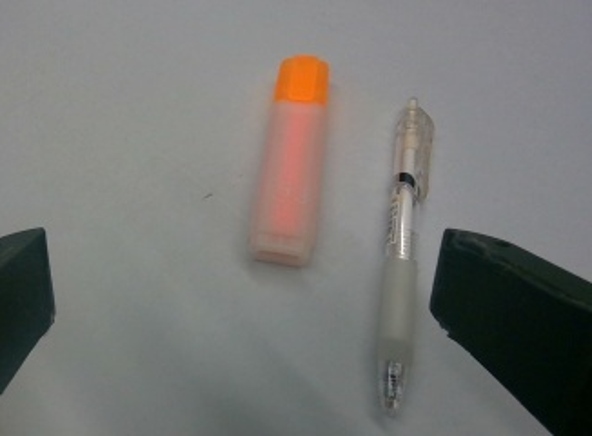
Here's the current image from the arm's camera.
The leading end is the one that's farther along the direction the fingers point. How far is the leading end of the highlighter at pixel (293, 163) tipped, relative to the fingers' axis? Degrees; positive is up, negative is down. 43
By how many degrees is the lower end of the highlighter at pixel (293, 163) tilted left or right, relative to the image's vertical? 7° left
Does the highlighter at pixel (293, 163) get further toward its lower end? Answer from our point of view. No
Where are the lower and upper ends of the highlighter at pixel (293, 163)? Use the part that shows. (280, 264) and (306, 55)
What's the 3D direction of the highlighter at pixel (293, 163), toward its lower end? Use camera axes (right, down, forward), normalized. x=-0.09, y=0.85, z=-0.51
